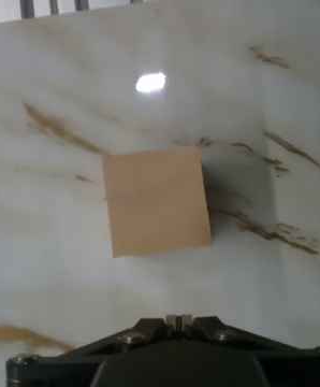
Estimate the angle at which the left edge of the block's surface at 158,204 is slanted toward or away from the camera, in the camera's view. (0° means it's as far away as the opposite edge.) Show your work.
Normal (right, down, forward): (-0.03, -0.07, -1.00)
Result: away from the camera by 2 degrees
